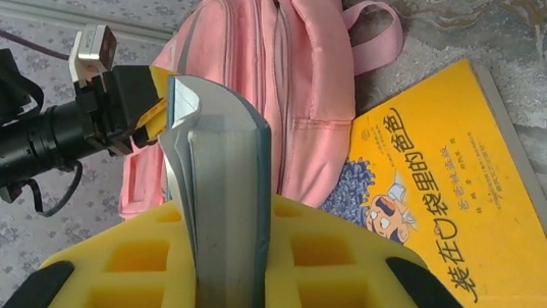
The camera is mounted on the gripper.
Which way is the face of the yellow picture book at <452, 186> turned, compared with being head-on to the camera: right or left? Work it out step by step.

Normal (right, down, forward): x=-0.85, y=-0.03, z=-0.53
Result: left

